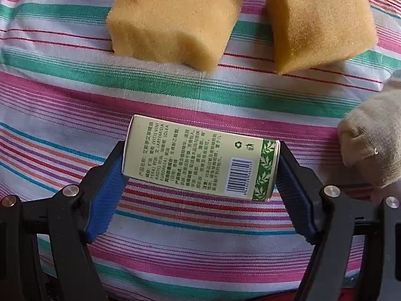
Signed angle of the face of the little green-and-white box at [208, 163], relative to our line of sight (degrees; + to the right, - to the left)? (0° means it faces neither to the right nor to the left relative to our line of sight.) 2
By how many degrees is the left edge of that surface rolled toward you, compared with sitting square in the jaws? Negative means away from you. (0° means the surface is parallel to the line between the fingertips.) 0
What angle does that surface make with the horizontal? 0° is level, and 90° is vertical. 1°
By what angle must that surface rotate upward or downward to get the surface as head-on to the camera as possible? turn it 6° up
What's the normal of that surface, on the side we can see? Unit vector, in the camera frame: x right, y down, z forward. x=0.00, y=0.05, z=-1.00
